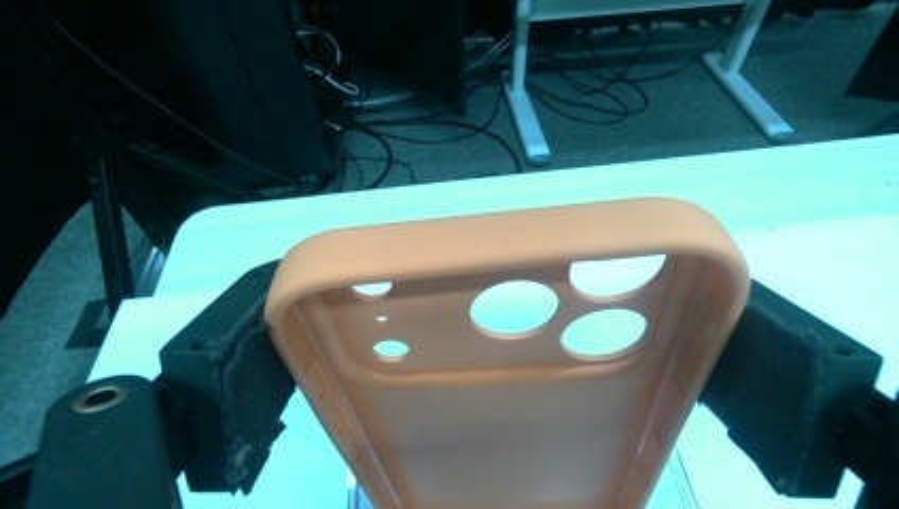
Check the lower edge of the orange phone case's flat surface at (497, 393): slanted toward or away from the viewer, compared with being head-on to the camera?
Away
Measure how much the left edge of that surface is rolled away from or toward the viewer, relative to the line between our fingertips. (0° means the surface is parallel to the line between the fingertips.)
0 degrees
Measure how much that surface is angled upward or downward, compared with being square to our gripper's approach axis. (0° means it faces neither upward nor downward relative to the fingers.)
Down by 19 degrees
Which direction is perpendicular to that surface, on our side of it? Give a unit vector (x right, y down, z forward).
[-0.01, 0.60, -0.80]
